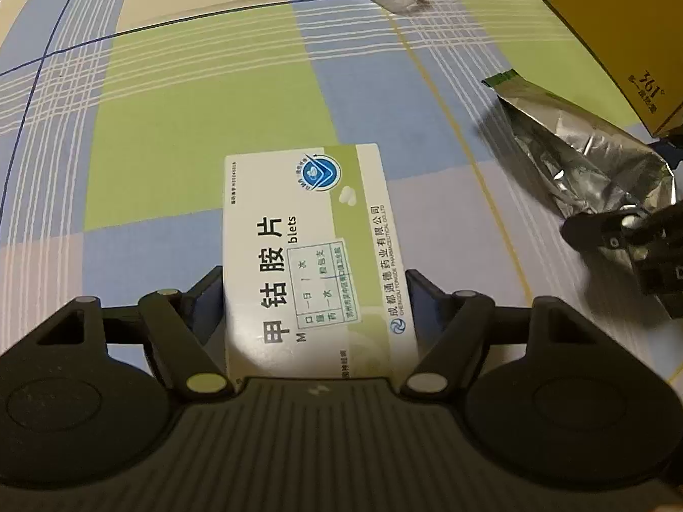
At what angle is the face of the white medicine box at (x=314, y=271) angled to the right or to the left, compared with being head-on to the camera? 1 degree to the right.
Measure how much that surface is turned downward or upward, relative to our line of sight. 19 degrees upward.
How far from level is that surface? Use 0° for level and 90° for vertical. 4 degrees.
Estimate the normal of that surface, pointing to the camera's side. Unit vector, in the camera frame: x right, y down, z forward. x=0.08, y=-0.36, z=-0.93
